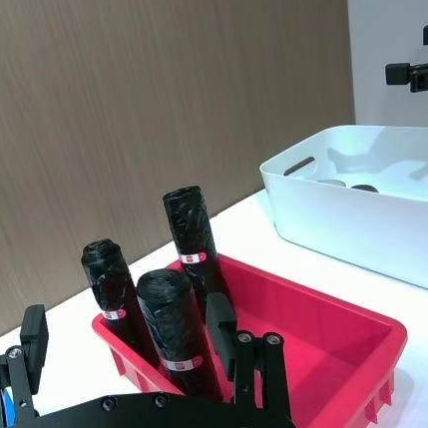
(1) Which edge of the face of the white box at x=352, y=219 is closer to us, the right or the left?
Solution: the right edge
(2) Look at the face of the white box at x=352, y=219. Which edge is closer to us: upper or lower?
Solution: the upper edge
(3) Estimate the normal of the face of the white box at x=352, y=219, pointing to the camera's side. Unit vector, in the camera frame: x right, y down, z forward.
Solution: (-0.73, 0.49, -0.47)
